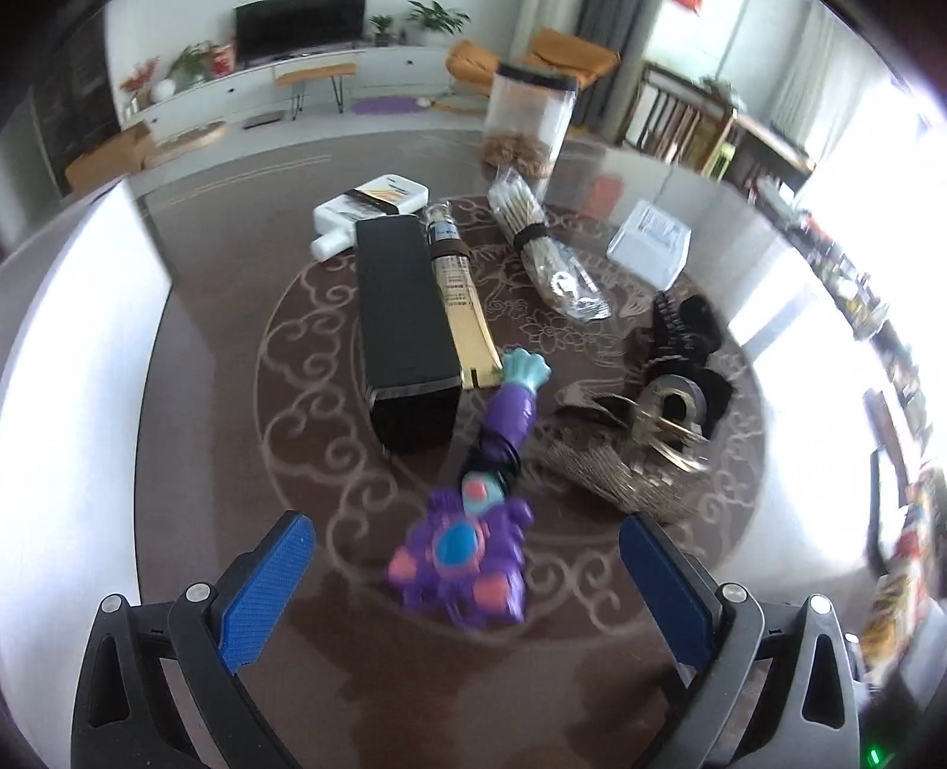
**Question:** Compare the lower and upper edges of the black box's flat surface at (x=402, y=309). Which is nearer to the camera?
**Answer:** lower

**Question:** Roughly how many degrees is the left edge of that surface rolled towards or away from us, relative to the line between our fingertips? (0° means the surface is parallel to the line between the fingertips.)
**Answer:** towards by 6°

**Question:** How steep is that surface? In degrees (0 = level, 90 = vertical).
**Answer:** 1°

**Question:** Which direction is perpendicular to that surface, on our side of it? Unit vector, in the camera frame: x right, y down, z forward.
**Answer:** x=0.13, y=-0.51, z=-0.85

